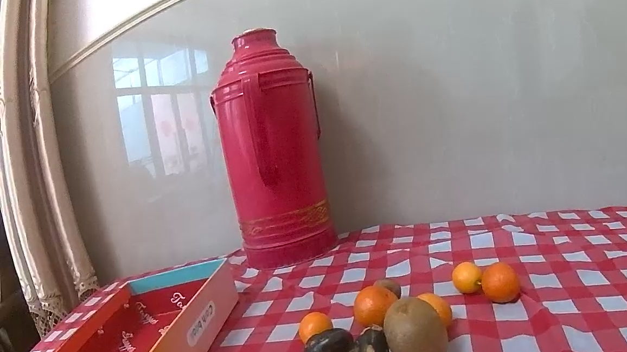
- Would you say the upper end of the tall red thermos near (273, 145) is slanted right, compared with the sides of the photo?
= Nope
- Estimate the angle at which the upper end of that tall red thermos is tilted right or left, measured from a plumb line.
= Right by 1°
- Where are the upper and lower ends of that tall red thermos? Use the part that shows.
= (255, 29) and (298, 262)
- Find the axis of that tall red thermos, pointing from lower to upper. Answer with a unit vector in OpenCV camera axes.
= x=-0.19, y=-0.97, z=-0.12
